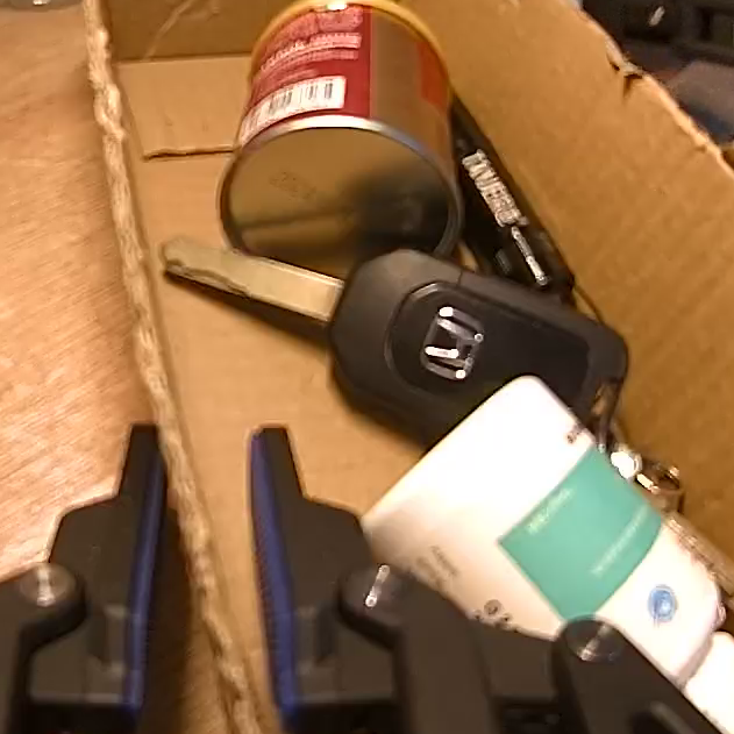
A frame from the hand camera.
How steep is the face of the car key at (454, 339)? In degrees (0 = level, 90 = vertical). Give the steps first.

Normal (right, down, forward): (-0.06, -0.08, -1.00)
Up: (0.27, -0.56, -0.78)
Result: 37°

